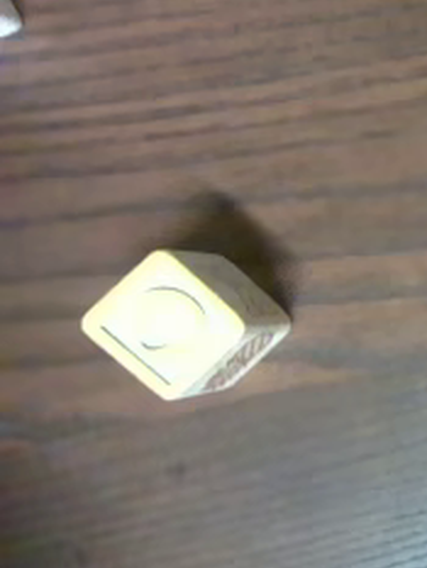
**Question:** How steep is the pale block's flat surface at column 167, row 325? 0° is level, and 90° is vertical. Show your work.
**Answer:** Normal (right, down, forward): [-0.44, 0.02, -0.90]
Up: [-0.44, 0.00, -0.90]
Result: 1°.

